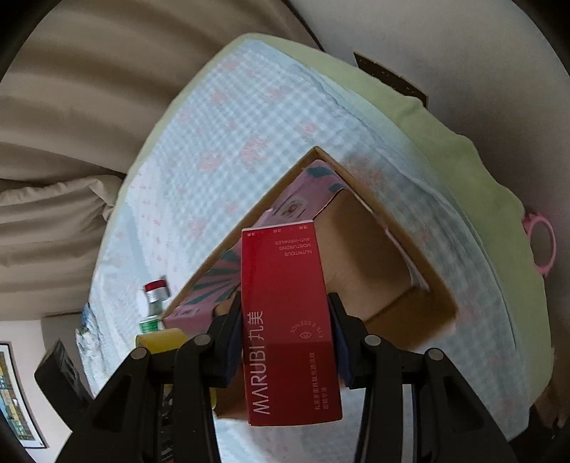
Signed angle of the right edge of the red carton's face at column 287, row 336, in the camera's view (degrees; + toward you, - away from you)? 6
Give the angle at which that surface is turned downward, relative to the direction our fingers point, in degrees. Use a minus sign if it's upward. -44
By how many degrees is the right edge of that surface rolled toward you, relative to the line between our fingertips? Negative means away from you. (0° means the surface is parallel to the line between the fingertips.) 7
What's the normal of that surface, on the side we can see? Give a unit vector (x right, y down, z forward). [-0.11, -0.53, -0.84]
